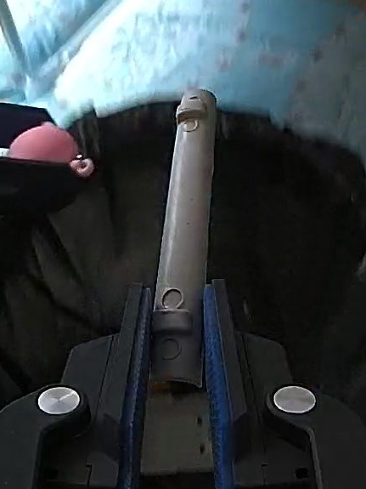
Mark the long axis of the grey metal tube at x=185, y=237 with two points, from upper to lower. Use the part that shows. x=201, y=90 and x=169, y=384
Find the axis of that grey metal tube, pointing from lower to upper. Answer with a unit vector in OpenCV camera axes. (0.09, -0.83, 0.55)
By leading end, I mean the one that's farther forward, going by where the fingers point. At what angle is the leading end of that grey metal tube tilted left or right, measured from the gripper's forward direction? right by 6°
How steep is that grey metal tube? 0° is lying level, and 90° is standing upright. 8°
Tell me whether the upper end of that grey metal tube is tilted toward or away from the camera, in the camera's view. away from the camera
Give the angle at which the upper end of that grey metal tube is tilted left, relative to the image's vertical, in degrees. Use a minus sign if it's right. -6
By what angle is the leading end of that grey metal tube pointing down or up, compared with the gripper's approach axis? up by 34°
